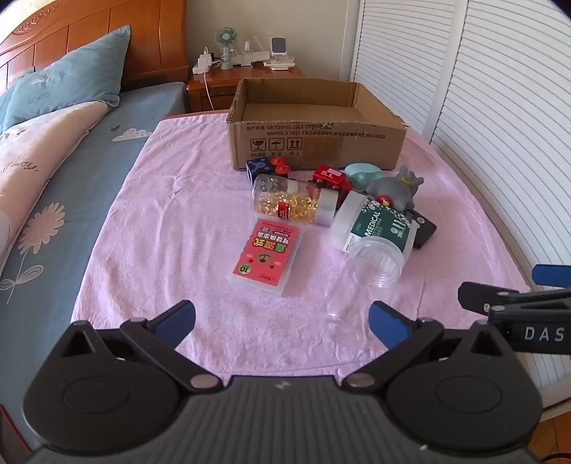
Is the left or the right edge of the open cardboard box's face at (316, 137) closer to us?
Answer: the left edge
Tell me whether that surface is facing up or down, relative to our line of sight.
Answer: down
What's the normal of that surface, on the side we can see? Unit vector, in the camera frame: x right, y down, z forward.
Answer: [0.09, 0.74, -0.66]
